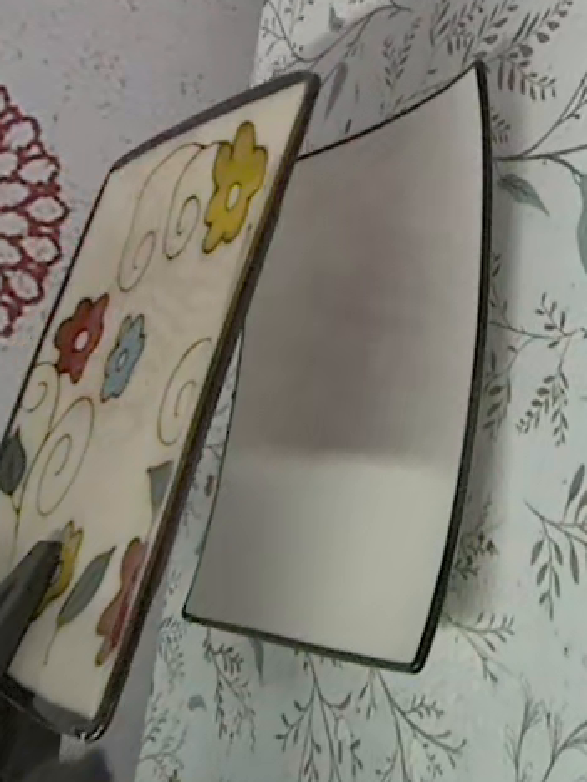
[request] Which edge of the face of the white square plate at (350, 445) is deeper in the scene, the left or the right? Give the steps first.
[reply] Normal (right, down, forward): (-0.86, -0.17, -0.49)
Result: The left edge.
